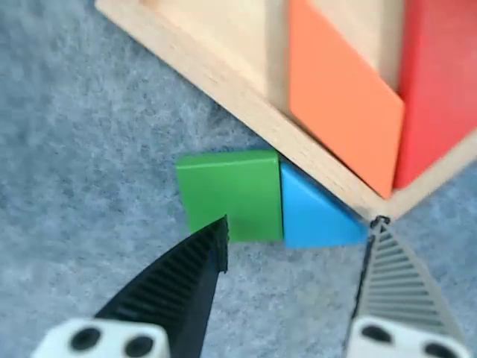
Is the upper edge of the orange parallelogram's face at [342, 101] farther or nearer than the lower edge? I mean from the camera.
nearer
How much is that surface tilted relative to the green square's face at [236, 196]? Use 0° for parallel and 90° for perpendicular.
2°
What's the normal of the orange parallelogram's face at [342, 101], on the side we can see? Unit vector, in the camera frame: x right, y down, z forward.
x=-0.05, y=0.44, z=-0.90
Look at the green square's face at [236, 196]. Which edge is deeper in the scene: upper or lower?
the lower edge
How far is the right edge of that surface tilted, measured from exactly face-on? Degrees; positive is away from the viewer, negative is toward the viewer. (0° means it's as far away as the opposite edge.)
-4
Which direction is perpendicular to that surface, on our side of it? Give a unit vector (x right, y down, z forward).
x=-0.05, y=0.48, z=-0.88
